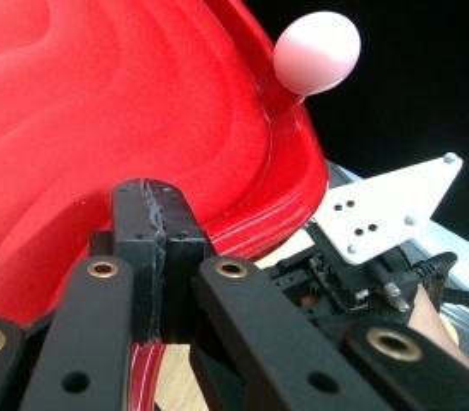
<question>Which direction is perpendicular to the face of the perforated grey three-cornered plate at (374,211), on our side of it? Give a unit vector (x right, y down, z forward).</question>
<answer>[-0.17, -0.56, -0.81]</answer>
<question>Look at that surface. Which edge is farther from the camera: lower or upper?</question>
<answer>upper</answer>
